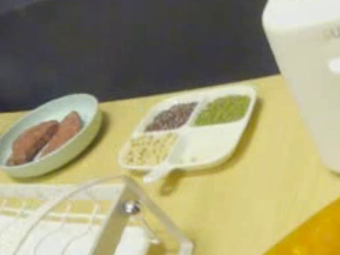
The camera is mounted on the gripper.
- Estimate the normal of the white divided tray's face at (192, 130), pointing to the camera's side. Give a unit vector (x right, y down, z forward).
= [-0.42, -0.80, -0.43]
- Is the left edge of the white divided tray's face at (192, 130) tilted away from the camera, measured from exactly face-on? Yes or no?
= Yes.
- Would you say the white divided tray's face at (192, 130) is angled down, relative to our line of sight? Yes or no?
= No.
